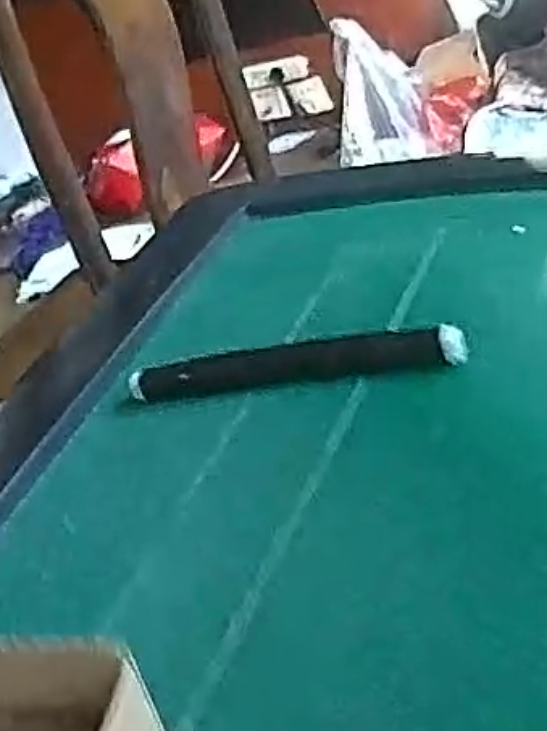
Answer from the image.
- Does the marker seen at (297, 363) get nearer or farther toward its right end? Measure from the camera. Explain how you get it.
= Ends: right (467, 345); left (127, 390)
Axis, left to right (right, down, forward): (0.91, -0.16, -0.39)
Result: Nearer
